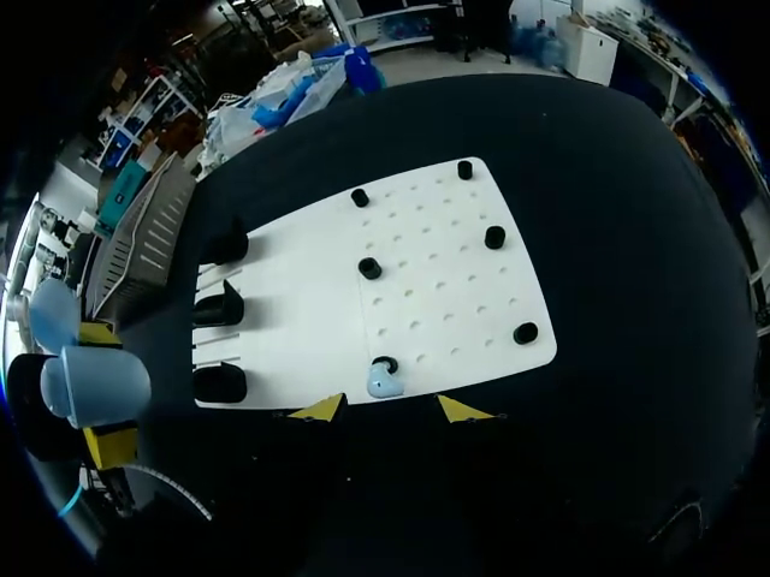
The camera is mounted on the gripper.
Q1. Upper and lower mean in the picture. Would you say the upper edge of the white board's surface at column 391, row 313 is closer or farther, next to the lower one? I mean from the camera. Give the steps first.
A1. Normal (right, down, forward): (-0.27, -0.31, -0.91)
Result: farther

